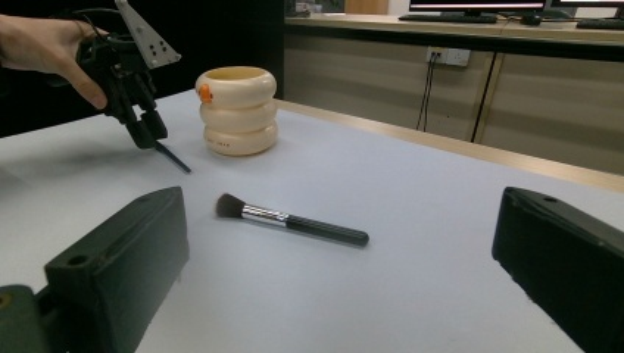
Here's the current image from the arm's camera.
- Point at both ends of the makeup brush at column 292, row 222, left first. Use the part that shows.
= column 216, row 203 and column 368, row 240
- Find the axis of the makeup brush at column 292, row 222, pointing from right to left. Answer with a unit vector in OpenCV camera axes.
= [-0.94, -0.19, 0.28]
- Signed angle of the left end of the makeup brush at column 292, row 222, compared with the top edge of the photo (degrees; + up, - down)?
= 14
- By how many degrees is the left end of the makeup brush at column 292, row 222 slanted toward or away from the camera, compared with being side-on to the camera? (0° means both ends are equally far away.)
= 19° away from the camera
